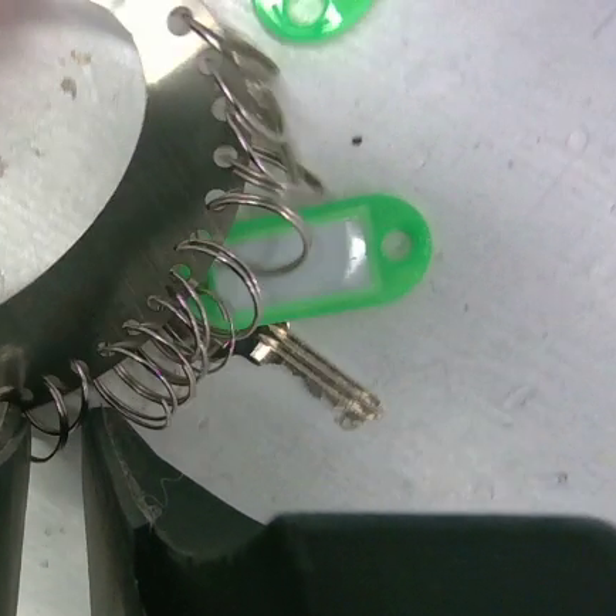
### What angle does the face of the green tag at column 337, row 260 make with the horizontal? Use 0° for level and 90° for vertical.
0°

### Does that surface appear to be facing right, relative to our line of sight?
Yes

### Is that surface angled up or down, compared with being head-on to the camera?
Down

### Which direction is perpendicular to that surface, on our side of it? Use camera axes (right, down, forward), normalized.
(0.10, 0.29, -0.95)

